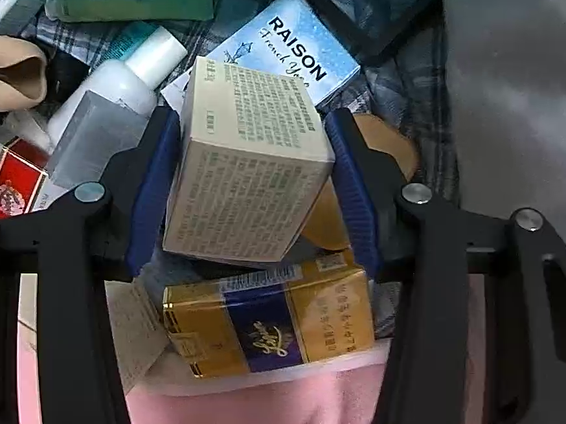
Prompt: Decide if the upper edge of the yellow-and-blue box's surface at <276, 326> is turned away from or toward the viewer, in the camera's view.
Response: toward

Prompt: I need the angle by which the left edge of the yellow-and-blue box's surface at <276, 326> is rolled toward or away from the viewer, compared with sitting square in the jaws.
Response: 0 degrees

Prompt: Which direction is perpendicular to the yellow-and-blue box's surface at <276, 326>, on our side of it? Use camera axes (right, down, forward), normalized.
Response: x=0.10, y=0.40, z=-0.91

